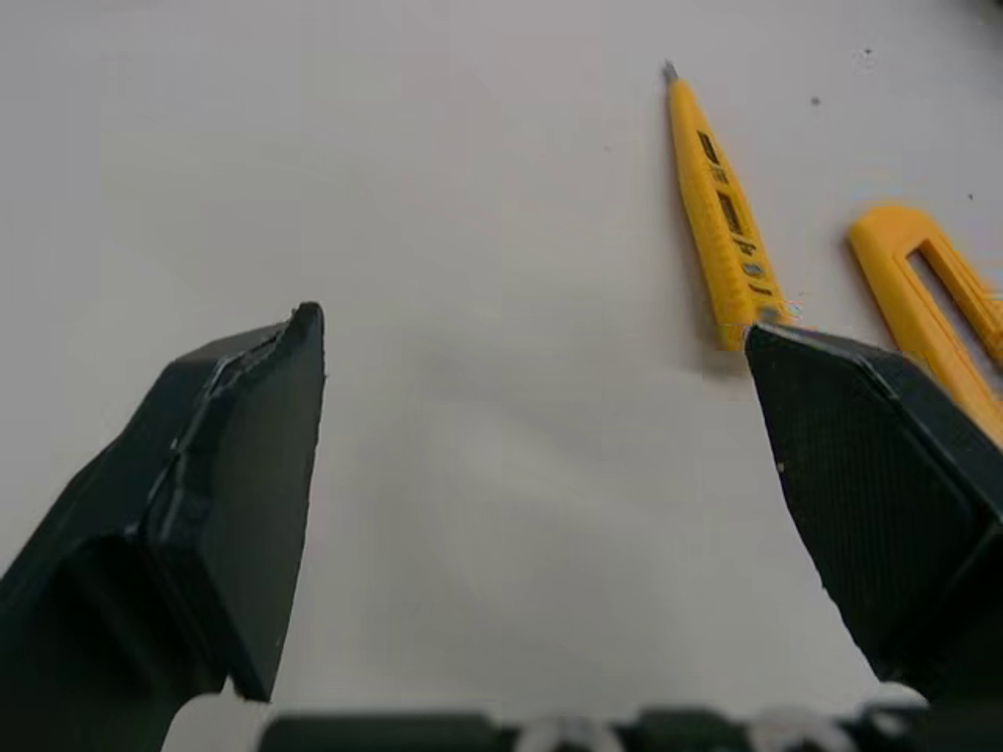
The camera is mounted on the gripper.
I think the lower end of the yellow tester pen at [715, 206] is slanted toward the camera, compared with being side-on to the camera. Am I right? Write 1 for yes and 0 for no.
1
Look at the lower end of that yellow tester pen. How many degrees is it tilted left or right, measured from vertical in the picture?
Right by 19°.
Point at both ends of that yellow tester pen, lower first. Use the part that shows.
[762, 342] and [666, 63]
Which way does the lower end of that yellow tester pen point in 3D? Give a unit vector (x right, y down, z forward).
(0.01, 0.81, -0.59)
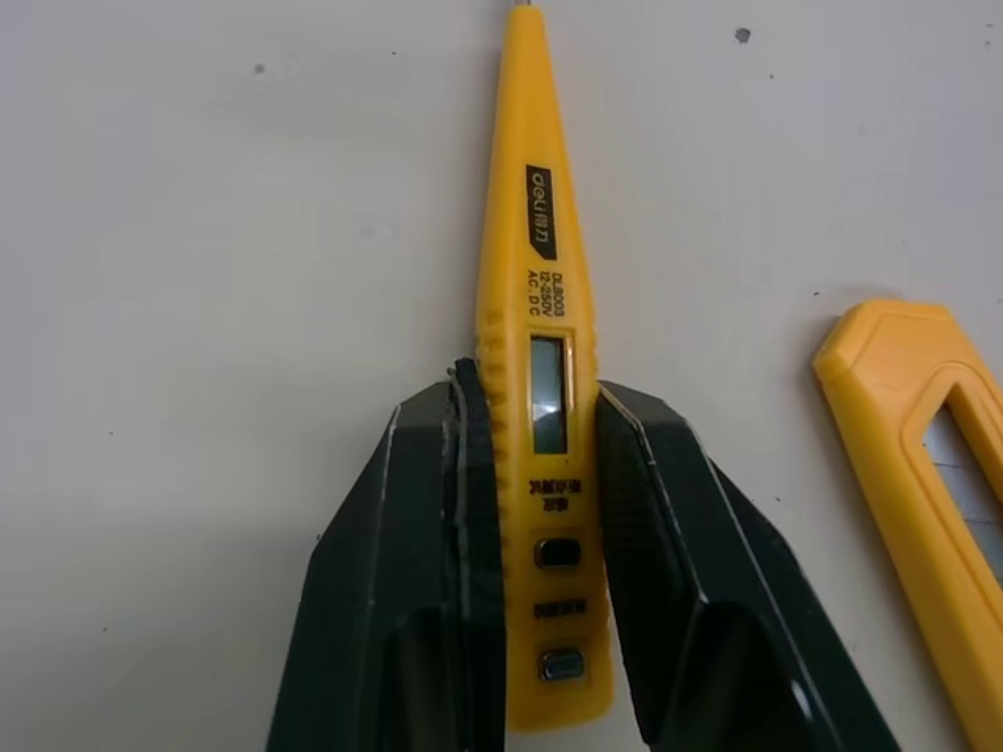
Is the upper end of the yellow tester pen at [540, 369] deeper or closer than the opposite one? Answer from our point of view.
Deeper.
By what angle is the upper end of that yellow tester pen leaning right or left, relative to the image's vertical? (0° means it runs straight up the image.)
Left by 3°.
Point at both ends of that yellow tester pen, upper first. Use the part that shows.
[520, 6] and [558, 728]
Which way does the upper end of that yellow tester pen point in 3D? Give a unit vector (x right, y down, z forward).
(-0.03, -0.95, 0.32)
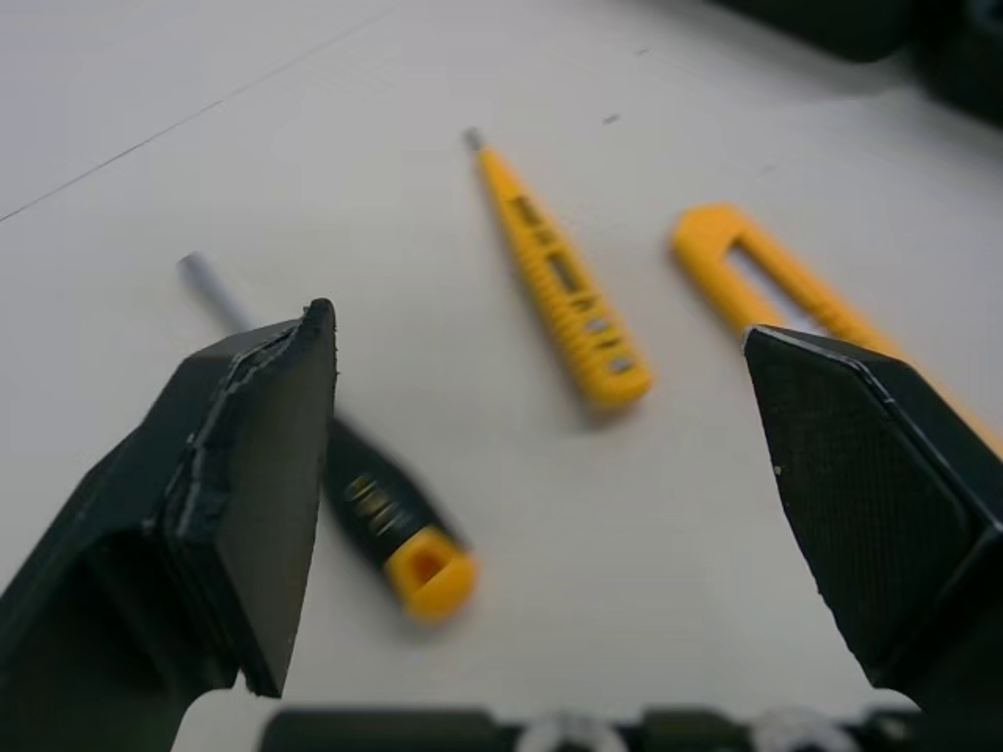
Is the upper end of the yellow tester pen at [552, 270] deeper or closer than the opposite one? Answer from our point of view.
Deeper.
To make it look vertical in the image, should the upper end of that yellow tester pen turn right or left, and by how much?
Turn it right by 30°.
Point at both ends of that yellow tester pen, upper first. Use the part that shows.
[471, 131] and [628, 404]
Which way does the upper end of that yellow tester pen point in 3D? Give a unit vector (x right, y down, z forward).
(-0.31, -0.73, 0.61)
